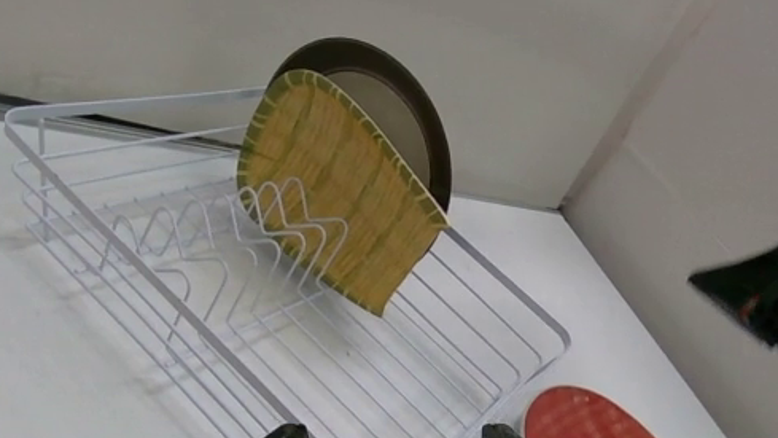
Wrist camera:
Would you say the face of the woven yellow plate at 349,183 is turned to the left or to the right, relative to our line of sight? To the left
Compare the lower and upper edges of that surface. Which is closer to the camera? The upper edge
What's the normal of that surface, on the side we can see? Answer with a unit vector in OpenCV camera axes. x=-0.50, y=0.19, z=-0.84
